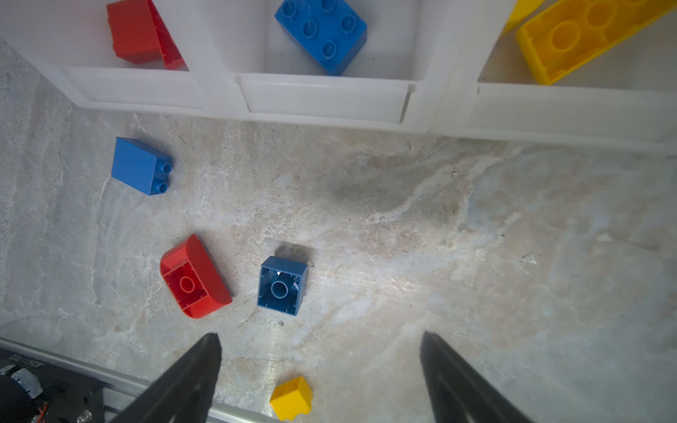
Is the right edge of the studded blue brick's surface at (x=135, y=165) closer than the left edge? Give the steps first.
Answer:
Normal (right, down, forward): x=-0.12, y=0.18, z=-0.98
Result: Yes
